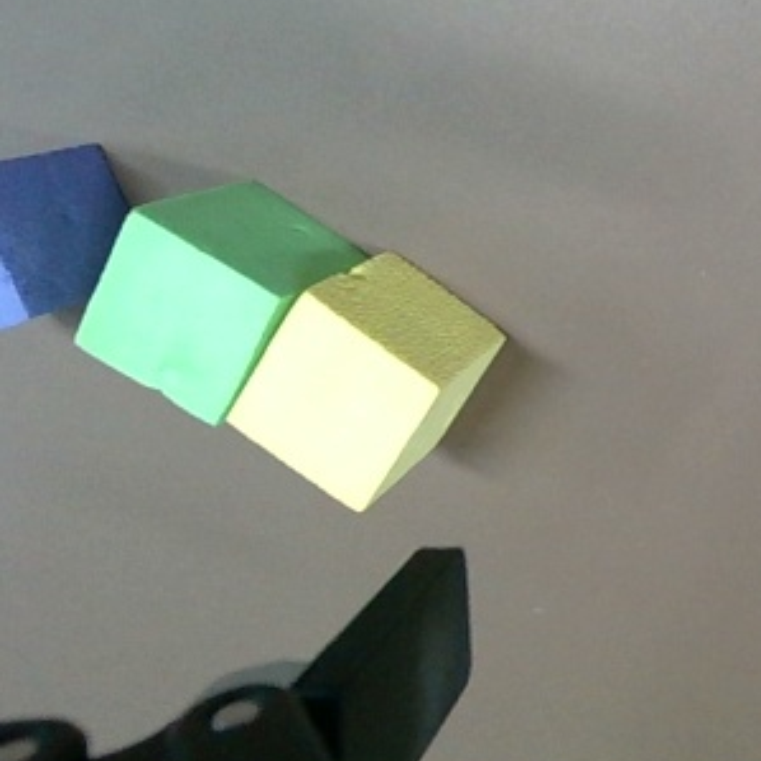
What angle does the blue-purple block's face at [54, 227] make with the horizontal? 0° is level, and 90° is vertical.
88°
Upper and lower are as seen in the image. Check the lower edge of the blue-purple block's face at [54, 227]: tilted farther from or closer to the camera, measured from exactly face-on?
closer to the camera
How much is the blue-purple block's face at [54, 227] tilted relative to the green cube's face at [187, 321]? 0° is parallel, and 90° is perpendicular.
86°
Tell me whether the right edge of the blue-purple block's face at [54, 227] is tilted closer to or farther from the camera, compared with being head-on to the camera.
farther from the camera
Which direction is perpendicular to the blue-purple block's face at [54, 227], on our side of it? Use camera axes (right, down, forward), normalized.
(0.77, -0.20, -0.61)
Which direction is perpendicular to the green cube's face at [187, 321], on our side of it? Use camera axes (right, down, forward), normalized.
(-0.46, 0.38, -0.80)
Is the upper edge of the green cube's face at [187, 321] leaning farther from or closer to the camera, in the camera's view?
closer to the camera
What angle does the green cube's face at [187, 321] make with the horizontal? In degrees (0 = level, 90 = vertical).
2°
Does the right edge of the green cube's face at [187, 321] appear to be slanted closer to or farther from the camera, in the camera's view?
closer to the camera
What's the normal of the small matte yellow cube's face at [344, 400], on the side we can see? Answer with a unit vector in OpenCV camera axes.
(-0.49, 0.35, -0.80)
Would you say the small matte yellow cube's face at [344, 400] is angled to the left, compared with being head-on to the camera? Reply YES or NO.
YES
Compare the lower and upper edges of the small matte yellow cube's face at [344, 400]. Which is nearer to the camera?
the upper edge
